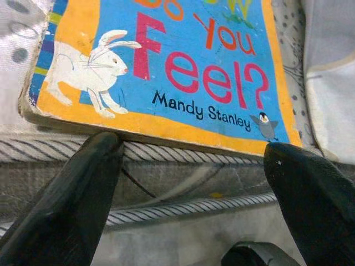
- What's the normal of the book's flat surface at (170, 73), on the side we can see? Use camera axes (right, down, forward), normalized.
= (0.50, -0.30, -0.81)
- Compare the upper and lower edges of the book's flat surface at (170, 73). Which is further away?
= Upper
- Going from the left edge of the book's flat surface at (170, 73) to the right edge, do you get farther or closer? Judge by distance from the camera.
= Farther
